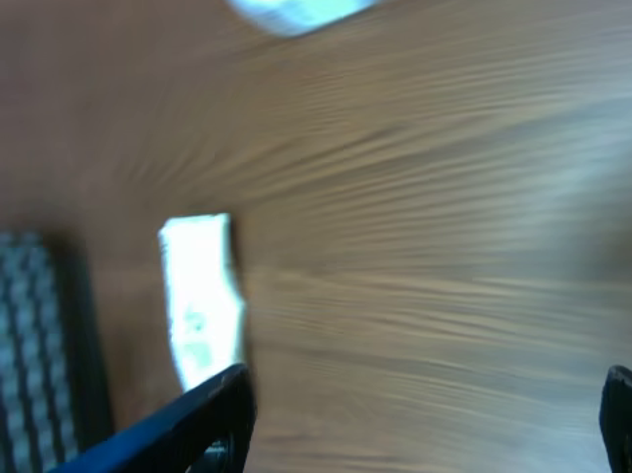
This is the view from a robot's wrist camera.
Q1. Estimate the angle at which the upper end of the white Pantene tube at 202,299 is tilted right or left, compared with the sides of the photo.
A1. left by 8°

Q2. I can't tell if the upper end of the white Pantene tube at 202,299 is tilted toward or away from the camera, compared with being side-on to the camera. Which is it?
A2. toward

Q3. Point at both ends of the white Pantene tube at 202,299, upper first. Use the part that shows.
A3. 191,216 and 214,383

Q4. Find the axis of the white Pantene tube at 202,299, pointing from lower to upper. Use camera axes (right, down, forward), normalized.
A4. (-0.10, -0.99, -0.09)

